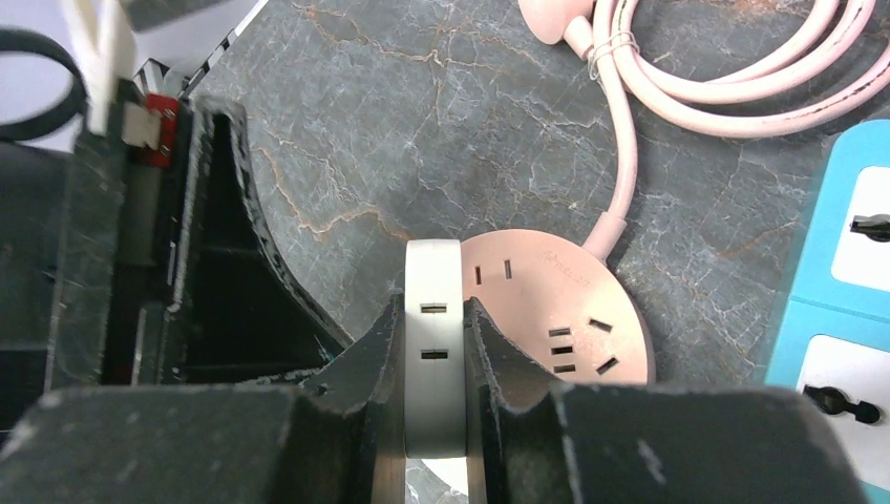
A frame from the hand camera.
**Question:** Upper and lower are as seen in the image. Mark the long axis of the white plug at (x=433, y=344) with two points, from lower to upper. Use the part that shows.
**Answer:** (x=436, y=457) and (x=431, y=239)

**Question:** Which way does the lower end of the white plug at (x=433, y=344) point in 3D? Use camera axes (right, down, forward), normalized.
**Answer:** [0.03, 0.93, -0.37]

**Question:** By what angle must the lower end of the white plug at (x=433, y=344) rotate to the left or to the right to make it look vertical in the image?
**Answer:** turn it to the left by 1°

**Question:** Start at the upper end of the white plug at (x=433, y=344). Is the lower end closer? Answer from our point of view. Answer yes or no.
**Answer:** yes

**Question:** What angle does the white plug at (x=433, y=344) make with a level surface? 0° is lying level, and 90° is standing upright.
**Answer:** 7°

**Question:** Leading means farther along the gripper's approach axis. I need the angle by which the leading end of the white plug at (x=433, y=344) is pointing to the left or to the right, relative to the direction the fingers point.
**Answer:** to the left by 2°

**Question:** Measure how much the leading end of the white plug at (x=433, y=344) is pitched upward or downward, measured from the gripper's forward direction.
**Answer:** upward by 18°

